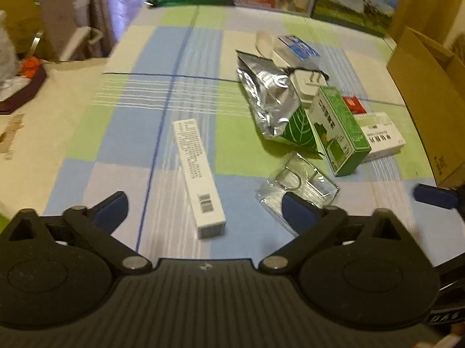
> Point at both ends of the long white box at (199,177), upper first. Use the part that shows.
(183,118) and (215,236)
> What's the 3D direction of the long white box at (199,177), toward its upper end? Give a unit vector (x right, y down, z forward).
(-0.30, -0.85, 0.43)
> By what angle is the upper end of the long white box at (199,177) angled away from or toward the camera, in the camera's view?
Away by 29°
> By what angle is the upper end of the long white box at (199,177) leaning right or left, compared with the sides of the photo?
Left by 15°
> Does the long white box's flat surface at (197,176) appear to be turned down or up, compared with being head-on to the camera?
Up
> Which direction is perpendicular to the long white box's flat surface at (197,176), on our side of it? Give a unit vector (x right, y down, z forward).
(0.13, -0.49, -0.86)
